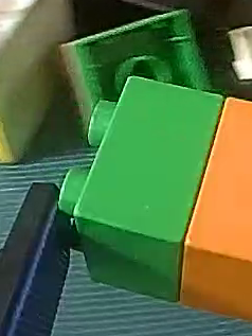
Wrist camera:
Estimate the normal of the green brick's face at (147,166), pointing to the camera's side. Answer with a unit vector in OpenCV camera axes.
(-0.05, -0.50, -0.87)
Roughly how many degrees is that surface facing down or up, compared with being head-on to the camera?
30° up
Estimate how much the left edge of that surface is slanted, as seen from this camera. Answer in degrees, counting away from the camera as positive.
2
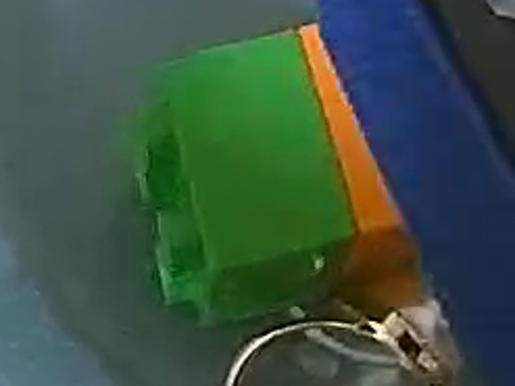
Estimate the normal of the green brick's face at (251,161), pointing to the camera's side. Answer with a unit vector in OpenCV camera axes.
(0.05, -0.27, -0.96)
